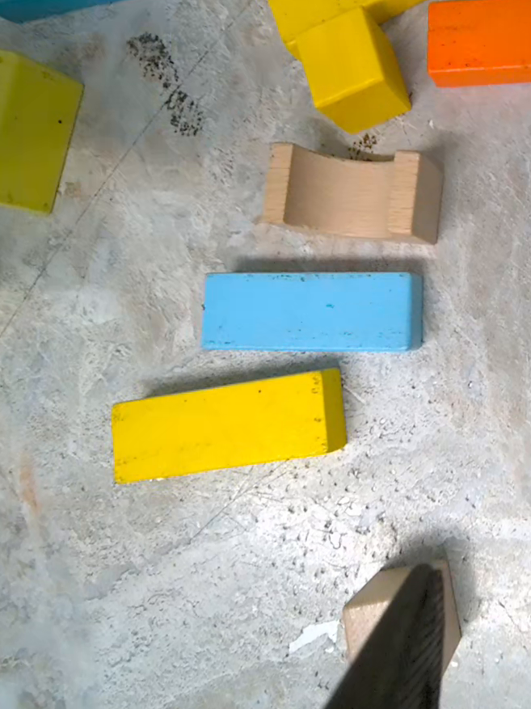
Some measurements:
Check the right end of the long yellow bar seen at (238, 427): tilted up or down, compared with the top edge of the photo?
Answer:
up
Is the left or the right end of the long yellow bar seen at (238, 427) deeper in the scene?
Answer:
the left end
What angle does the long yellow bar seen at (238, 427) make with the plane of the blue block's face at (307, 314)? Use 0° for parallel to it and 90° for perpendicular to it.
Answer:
0 deg
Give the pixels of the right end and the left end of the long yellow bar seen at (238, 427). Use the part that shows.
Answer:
(343, 409) and (113, 449)
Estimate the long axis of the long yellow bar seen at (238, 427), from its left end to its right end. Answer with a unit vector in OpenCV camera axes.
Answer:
(0.85, -0.14, -0.51)
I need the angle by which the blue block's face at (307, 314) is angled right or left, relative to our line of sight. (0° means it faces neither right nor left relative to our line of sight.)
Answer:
left by 27 deg
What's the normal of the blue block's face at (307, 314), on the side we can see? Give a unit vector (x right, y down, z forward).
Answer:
(-0.51, 0.03, -0.86)
